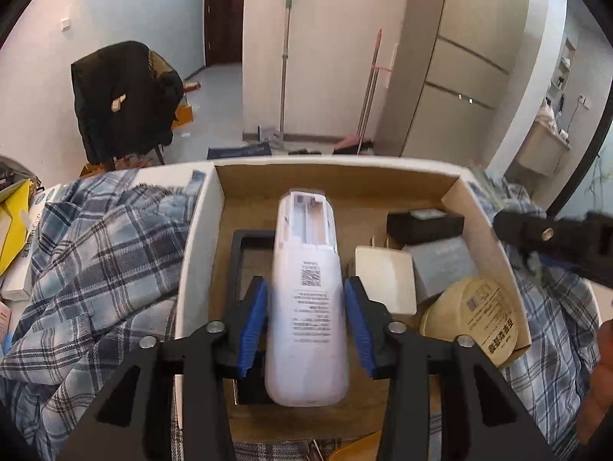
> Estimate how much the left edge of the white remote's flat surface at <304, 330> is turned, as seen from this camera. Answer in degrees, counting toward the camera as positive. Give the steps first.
Normal (right, down, forward): (0.13, -0.62, -0.77)
Result: 7
